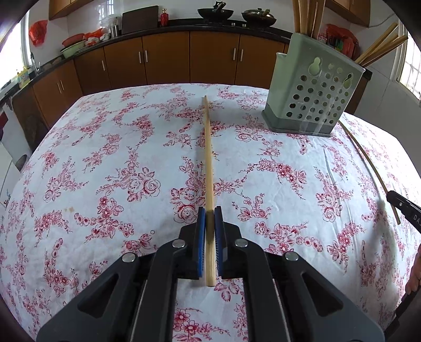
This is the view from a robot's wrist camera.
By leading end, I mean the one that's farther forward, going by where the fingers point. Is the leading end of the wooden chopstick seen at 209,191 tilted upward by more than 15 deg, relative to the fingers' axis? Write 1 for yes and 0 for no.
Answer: 1
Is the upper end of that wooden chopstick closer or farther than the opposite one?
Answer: farther
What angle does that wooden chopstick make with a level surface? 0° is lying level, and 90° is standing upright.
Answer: 0 deg
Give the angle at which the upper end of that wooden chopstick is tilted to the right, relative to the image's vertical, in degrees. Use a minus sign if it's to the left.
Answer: -2
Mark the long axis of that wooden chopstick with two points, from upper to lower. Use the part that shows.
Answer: 206,95 and 212,286
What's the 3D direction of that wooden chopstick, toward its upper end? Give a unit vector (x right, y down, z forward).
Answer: [-0.03, -0.79, 0.61]
